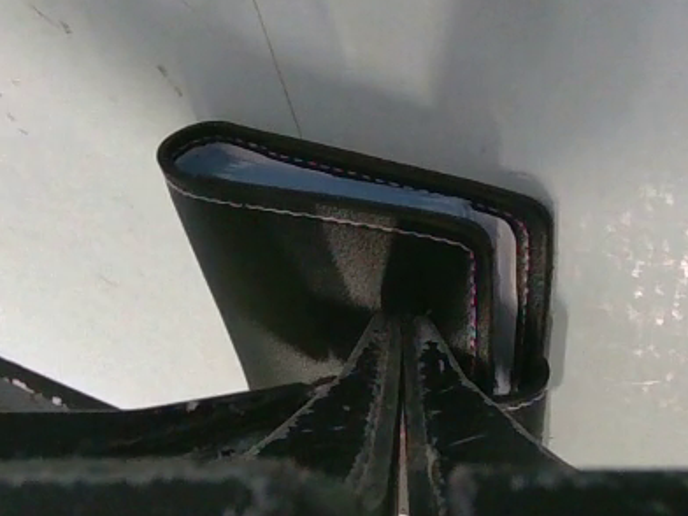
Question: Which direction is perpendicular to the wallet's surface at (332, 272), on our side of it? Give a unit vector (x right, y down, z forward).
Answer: x=-0.41, y=0.67, z=-0.61

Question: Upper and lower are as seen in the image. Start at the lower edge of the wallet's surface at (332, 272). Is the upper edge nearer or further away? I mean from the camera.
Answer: Nearer

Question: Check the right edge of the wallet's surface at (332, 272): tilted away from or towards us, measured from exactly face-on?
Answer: Towards

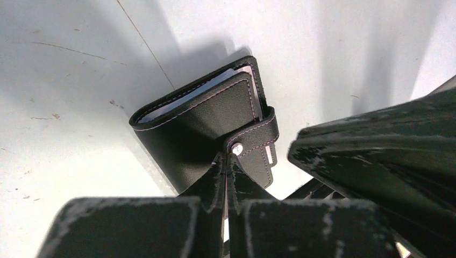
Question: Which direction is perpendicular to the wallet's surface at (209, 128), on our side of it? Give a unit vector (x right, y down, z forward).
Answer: x=0.48, y=0.45, z=-0.76

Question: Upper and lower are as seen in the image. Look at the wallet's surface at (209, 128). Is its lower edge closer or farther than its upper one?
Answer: Farther

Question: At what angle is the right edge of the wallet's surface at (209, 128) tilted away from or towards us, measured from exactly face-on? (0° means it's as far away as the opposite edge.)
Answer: Away by 28°

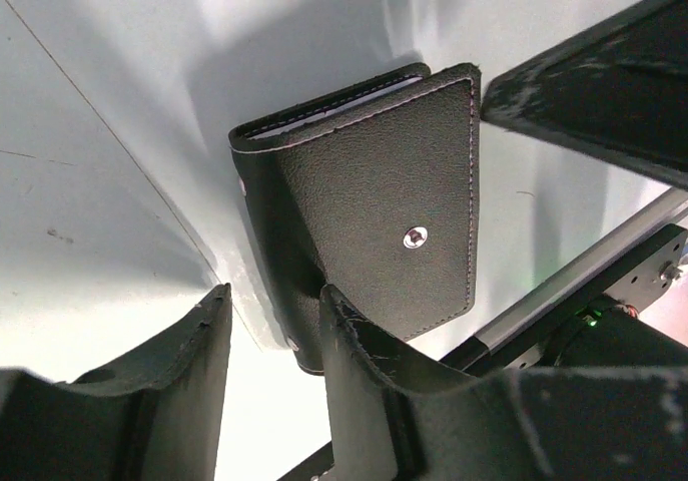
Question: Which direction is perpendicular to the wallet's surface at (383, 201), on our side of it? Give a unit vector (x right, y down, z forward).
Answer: x=0.45, y=0.49, z=-0.75

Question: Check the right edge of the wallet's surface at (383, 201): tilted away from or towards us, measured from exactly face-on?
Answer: Away

